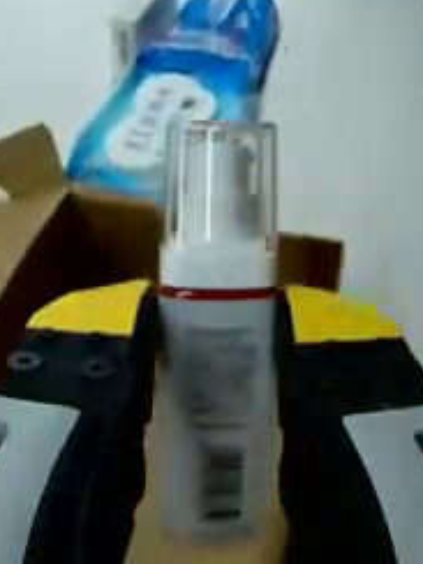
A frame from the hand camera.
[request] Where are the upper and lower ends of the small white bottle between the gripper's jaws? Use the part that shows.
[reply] (221, 121) and (217, 540)
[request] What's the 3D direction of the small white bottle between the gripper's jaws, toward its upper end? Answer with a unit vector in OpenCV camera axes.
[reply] x=0.01, y=-0.99, z=-0.14
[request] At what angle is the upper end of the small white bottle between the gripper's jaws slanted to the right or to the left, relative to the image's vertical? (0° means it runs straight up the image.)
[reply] 1 deg right
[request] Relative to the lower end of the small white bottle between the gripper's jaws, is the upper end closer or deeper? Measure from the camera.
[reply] Closer
